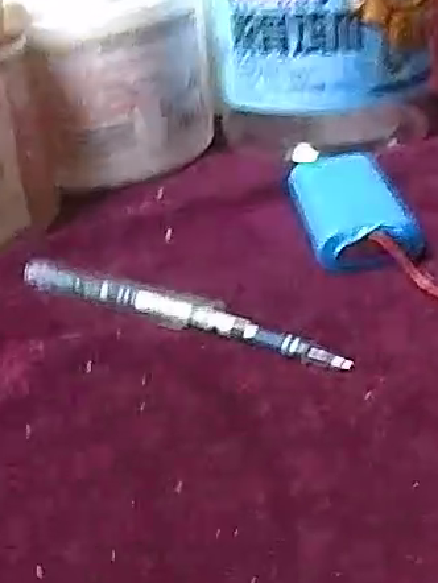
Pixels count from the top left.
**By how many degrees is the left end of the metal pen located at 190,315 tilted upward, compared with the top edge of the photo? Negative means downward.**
16

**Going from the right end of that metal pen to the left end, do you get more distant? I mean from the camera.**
yes

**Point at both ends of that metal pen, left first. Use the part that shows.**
25,270 and 354,367

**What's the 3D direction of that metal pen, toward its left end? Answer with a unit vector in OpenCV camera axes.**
x=-0.80, y=-0.24, z=0.55

